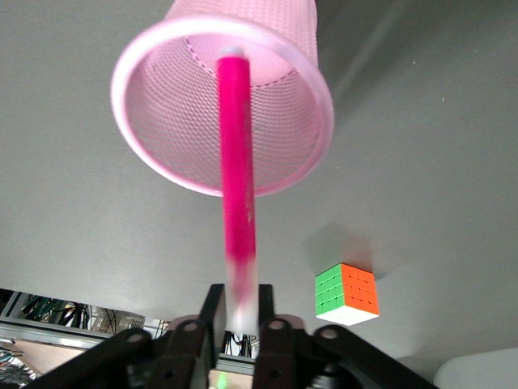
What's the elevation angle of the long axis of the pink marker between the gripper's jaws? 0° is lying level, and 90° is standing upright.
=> 38 degrees.
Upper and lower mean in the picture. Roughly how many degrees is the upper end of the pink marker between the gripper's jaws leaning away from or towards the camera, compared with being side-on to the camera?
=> Towards by 16 degrees.
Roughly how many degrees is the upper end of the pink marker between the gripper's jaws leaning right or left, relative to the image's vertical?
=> Left by 1 degree.
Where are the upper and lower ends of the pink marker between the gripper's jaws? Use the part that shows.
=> (235, 47) and (241, 334)
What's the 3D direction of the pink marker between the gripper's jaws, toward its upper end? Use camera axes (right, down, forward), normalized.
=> [0.00, -0.97, -0.24]
